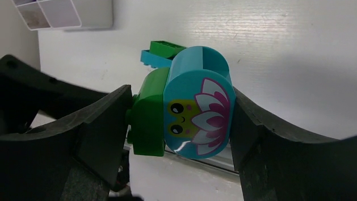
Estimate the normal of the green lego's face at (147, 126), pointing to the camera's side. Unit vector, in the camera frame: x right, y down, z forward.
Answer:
x=-0.13, y=0.56, z=-0.82
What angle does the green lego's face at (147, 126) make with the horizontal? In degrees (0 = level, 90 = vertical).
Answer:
31°.
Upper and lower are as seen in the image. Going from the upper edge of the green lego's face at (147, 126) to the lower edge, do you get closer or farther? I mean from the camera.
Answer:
Farther.
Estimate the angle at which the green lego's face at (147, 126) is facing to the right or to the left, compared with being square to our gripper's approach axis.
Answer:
To the left by 6°.
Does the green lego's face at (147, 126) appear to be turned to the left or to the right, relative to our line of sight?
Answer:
To the left.
